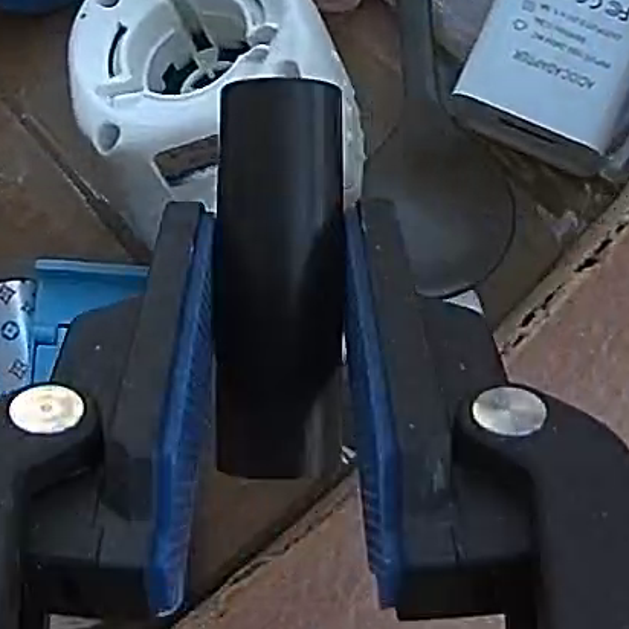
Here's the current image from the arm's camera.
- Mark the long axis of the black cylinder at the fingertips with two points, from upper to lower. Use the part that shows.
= <280, 78> and <275, 479>
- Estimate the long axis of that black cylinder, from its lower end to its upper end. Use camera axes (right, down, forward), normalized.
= x=0.01, y=-1.00, z=0.00
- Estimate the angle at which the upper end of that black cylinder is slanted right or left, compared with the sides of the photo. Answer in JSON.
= {"direction": "right", "degrees": 1}
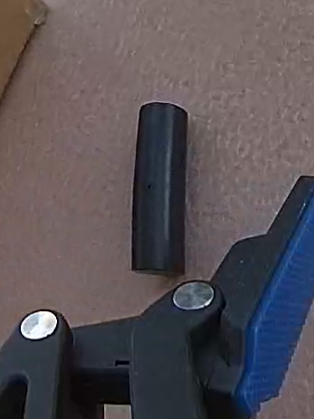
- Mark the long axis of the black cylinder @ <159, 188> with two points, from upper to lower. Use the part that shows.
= <164, 102> and <159, 274>
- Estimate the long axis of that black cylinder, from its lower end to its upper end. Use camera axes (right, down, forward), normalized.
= x=0.05, y=-0.98, z=0.20
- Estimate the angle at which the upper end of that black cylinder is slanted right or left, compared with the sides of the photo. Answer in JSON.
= {"direction": "right", "degrees": 2}
